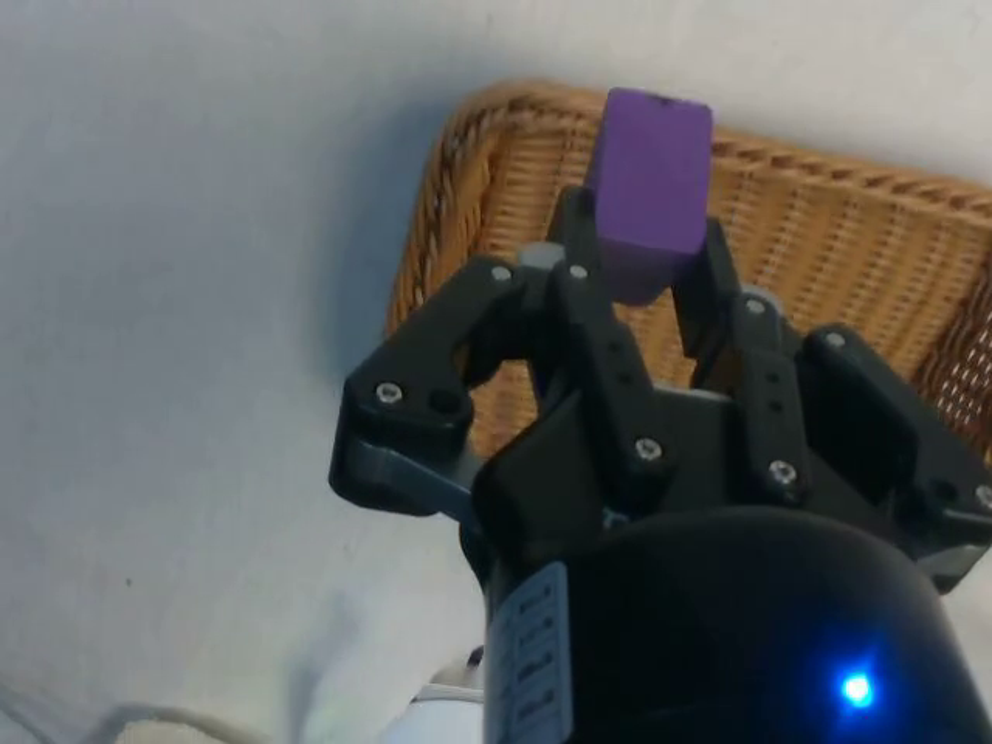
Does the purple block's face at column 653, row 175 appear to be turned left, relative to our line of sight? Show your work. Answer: Normal (right, down, forward): x=0.12, y=-0.38, z=-0.92
Result: no
